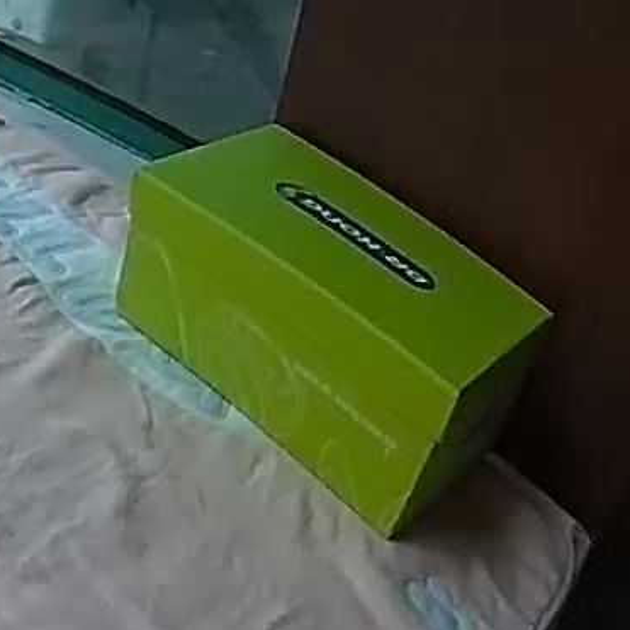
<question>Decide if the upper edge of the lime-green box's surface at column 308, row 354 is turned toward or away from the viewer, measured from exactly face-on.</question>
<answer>toward the viewer</answer>
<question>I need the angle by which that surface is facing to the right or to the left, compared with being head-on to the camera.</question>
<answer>34° to the left</answer>
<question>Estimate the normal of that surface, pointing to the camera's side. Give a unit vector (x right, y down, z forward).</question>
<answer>x=-0.54, y=0.25, z=-0.81</answer>
